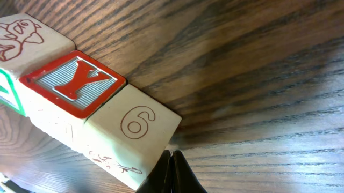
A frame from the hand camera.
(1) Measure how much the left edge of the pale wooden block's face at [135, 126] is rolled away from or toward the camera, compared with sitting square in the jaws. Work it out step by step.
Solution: Normal (right, down, forward): (0.27, -0.56, -0.78)
Line between the fingertips: (1.00, 0.01, 0.00)
Result: Toward the camera by 15°
